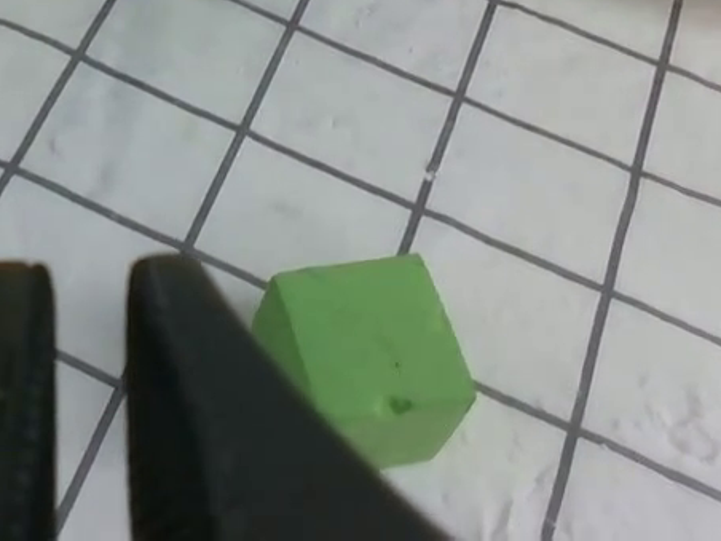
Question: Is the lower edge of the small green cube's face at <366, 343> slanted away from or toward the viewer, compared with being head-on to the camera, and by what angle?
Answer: 26 deg toward the viewer

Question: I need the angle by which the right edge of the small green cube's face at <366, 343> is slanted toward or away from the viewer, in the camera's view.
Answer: 16 deg away from the viewer

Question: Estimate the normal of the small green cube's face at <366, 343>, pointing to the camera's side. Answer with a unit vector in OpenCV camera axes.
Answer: [0.24, -0.47, -0.85]

